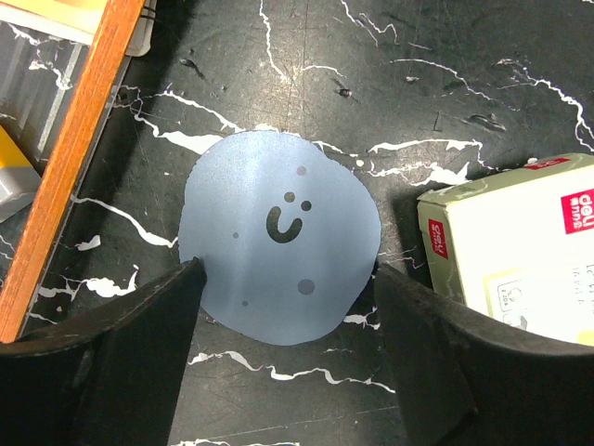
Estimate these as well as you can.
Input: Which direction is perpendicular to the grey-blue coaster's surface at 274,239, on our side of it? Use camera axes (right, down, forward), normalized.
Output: (-0.01, 0.15, -0.99)
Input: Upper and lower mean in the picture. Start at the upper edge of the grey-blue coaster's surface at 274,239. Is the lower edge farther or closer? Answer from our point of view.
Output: Farther.
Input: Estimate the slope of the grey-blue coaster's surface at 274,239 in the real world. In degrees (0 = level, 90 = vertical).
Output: 0°.
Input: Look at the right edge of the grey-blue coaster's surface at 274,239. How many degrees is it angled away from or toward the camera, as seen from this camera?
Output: Toward the camera by 4°.
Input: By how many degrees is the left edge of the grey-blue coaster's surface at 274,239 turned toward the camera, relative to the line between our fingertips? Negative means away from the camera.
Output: -1
